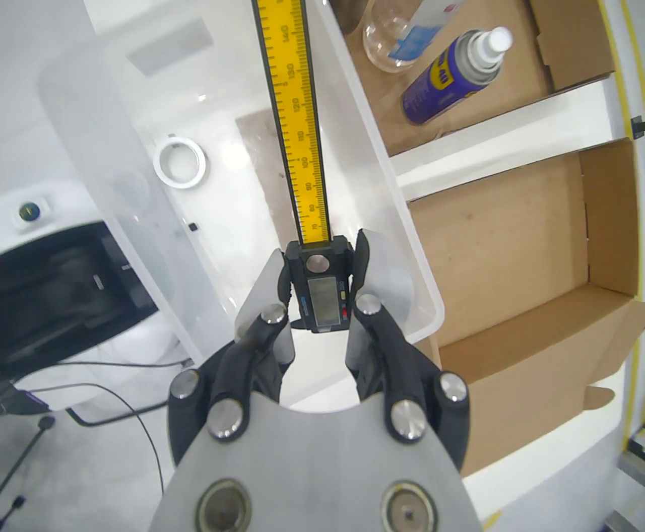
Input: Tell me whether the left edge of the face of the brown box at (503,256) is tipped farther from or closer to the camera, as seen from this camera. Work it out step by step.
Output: Normal (right, down, forward): x=0.15, y=0.20, z=-0.97
Result: Closer to the camera
